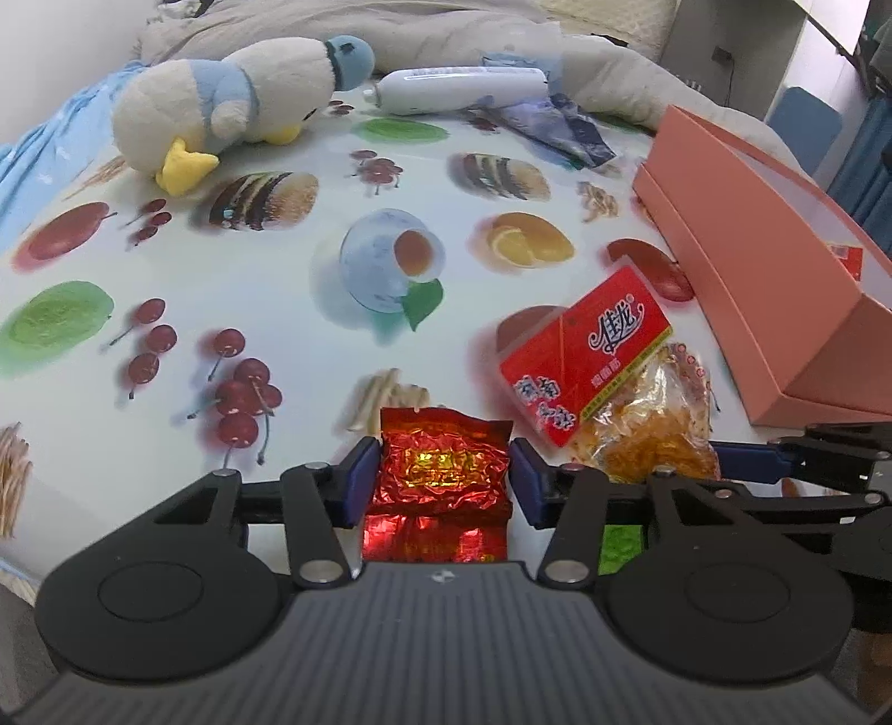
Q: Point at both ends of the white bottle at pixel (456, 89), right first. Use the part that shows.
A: (547, 86) and (365, 100)
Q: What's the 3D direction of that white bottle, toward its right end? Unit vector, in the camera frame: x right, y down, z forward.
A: (0.95, -0.25, 0.17)
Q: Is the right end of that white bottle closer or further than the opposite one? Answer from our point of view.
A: Further
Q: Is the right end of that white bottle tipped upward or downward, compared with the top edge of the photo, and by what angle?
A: 4 deg up
